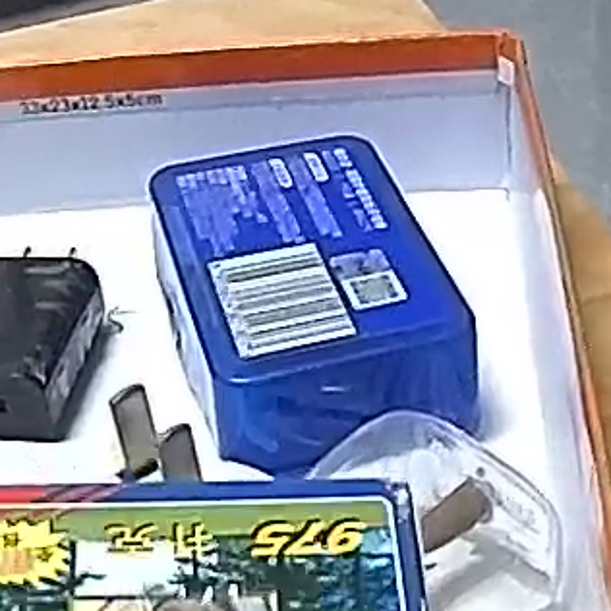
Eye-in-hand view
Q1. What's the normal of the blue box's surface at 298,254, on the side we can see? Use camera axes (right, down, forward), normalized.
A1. x=-0.05, y=-0.78, z=-0.62

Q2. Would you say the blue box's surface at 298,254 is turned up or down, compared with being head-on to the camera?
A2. Up

